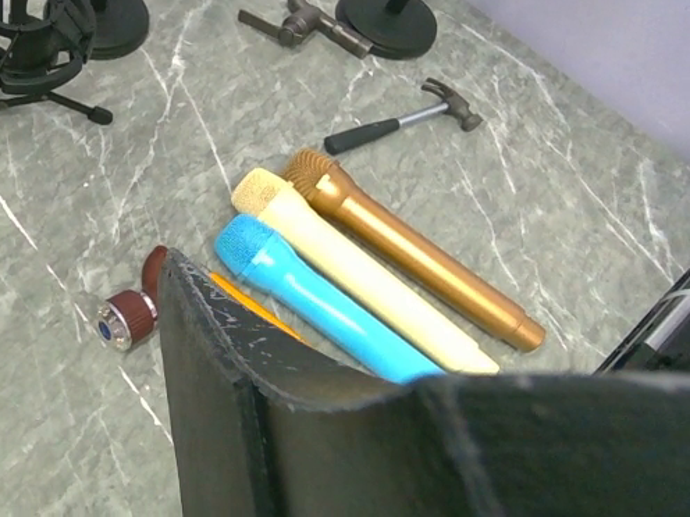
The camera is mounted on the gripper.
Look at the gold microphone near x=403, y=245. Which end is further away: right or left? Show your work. Ends: right x=537, y=346; left x=291, y=160
Axis, left to right (right, down, forward): [0.76, 0.62, 0.20]
Result: Right
